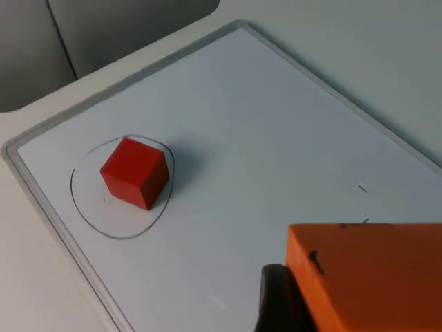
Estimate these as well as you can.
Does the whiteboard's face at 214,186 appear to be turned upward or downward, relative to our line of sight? Up
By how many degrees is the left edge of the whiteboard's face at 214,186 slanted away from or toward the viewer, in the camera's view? Away by 3 degrees
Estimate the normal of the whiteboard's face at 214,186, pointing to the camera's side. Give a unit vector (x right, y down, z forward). x=-0.03, y=-0.58, z=-0.81
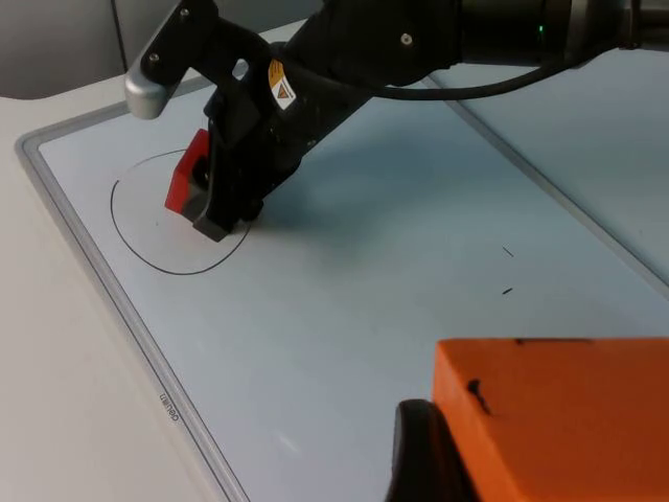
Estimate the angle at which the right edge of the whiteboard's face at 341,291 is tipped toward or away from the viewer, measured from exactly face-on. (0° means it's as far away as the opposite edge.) Away by 7 degrees
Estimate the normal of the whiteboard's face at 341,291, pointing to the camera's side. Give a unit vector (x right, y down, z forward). x=0.09, y=-0.62, z=-0.78
